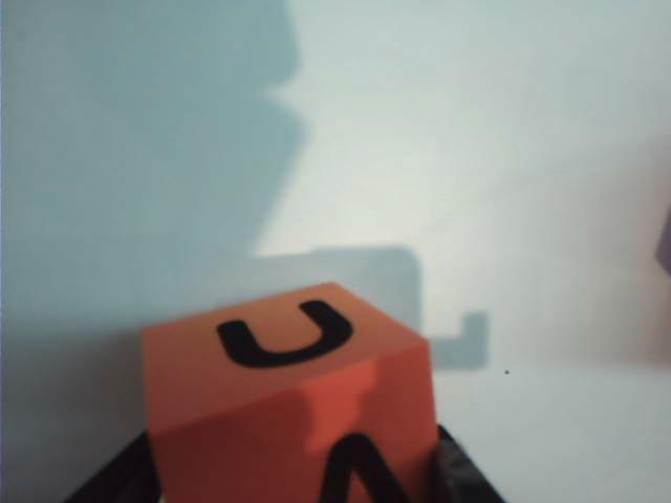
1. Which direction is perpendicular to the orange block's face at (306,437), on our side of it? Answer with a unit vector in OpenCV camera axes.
x=0.31, y=0.08, z=-0.95
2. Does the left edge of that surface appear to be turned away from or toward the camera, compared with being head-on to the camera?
toward
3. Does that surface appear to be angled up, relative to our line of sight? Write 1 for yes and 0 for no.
0
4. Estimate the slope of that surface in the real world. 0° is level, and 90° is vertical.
17 degrees
